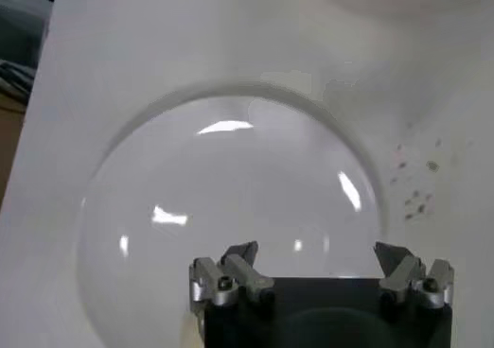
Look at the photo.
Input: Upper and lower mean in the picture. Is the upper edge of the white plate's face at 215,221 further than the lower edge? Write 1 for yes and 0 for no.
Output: 0
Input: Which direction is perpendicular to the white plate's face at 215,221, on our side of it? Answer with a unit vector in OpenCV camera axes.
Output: [-0.01, 0.08, -1.00]
